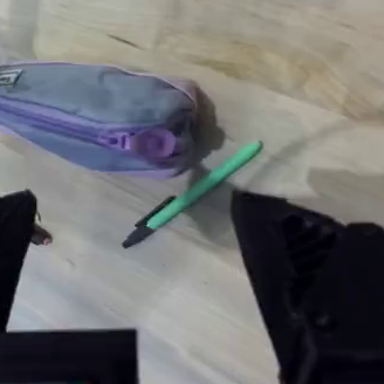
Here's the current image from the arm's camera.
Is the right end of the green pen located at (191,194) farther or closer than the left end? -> Closer.
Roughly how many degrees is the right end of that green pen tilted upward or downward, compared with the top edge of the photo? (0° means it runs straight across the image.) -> 36° upward.
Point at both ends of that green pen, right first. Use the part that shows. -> (262,143) and (122,244)
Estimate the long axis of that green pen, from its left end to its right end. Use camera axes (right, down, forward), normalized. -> [0.76, -0.56, -0.33]
